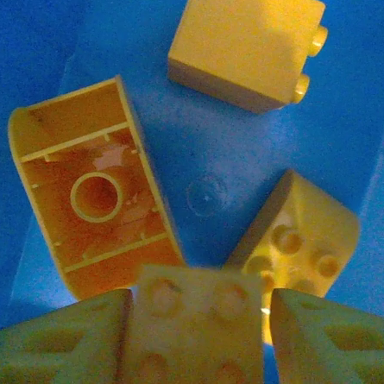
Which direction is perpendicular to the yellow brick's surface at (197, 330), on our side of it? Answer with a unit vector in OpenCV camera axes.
x=0.03, y=-0.31, z=-0.95
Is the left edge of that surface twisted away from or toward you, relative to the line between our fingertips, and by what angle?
Toward by 4°.
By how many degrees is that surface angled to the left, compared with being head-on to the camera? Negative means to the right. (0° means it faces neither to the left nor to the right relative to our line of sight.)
-3
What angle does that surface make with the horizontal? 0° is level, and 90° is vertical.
27°.
